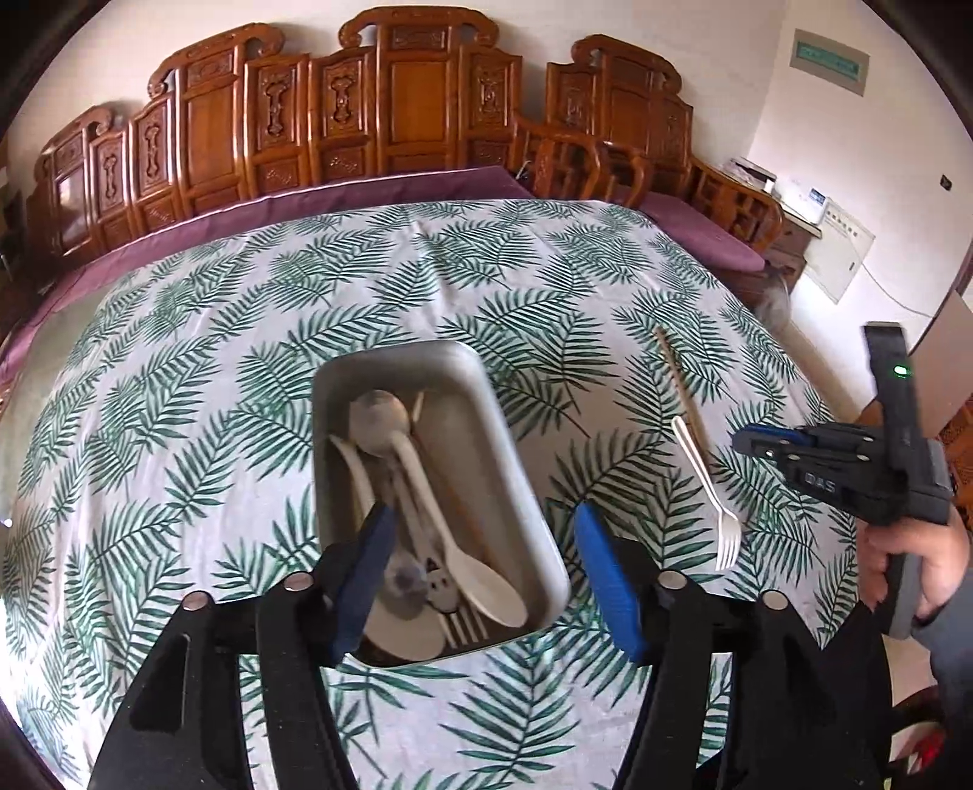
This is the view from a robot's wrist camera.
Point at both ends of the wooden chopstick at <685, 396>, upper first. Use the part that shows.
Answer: <656, 326> and <709, 467>
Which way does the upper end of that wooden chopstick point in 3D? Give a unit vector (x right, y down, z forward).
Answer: (0.03, -0.76, 0.65)
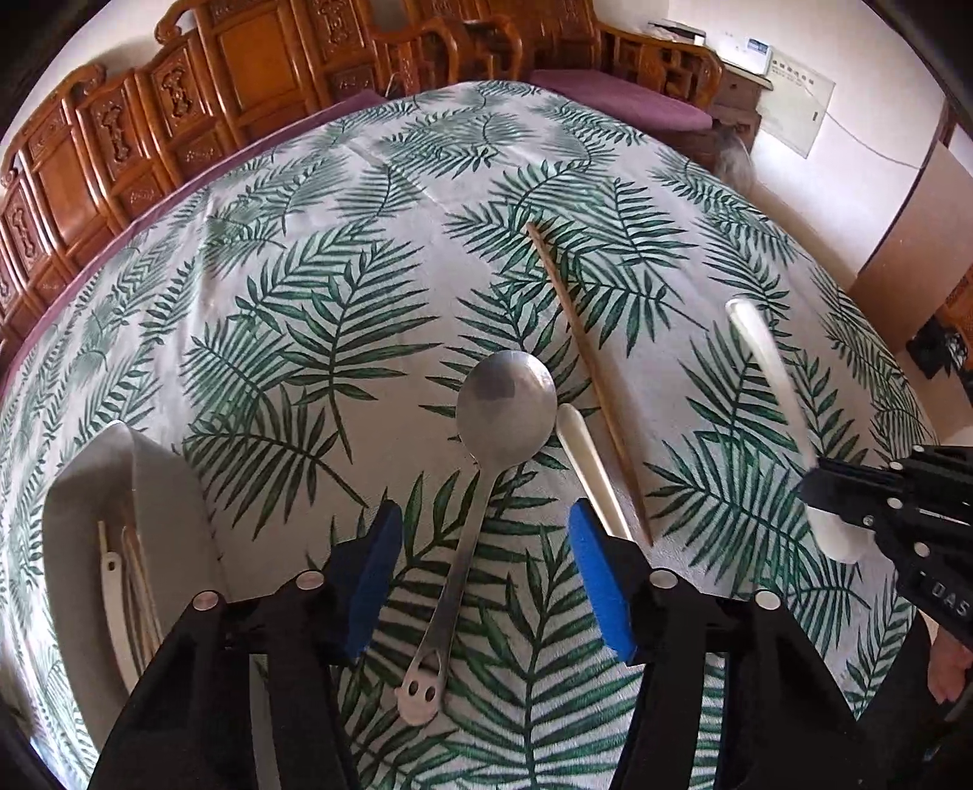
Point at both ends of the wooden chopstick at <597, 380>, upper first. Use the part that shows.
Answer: <529, 222> and <649, 545>
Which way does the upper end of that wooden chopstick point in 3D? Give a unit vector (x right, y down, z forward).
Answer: (-0.19, -0.86, 0.47)
